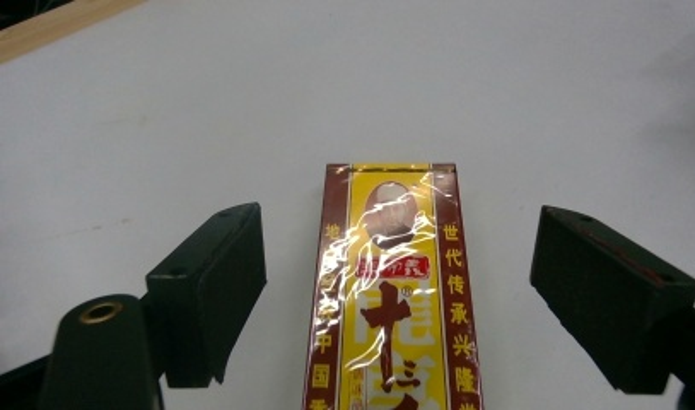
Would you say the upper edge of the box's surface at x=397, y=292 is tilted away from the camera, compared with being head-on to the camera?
yep
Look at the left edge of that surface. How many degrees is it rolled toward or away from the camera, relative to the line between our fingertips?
2° away
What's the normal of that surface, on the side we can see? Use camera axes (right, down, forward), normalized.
[-0.07, -0.52, -0.85]
